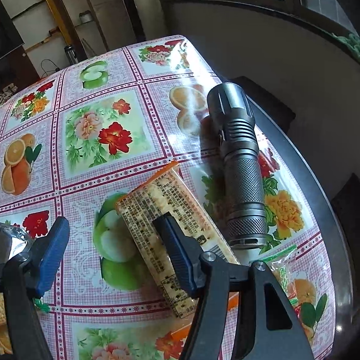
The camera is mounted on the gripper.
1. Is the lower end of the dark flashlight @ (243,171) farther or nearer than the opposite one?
nearer
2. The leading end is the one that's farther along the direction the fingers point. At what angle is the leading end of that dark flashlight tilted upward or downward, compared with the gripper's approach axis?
51 degrees upward
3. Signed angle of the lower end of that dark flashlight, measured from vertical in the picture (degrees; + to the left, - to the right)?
-7
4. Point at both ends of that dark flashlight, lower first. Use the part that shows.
(244,261) and (222,83)
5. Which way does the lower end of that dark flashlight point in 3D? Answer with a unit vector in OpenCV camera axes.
(-0.03, 0.92, -0.39)
